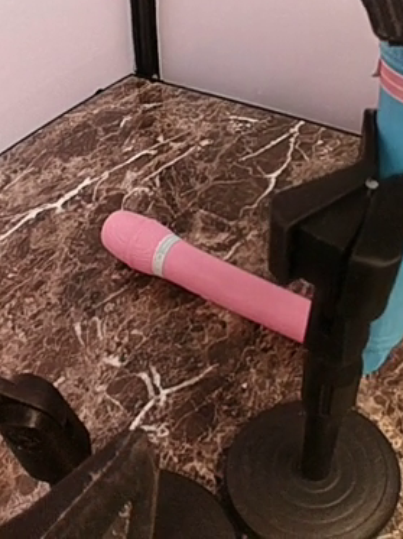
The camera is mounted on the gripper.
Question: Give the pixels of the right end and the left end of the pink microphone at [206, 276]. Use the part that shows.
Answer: [309, 324] and [104, 224]

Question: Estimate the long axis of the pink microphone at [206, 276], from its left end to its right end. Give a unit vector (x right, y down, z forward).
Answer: x=0.85, y=0.41, z=-0.34

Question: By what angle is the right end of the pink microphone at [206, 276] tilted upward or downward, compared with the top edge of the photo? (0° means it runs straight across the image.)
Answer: Down by 26°.

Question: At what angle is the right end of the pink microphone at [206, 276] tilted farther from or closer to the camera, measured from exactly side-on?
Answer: Closer by 20°.

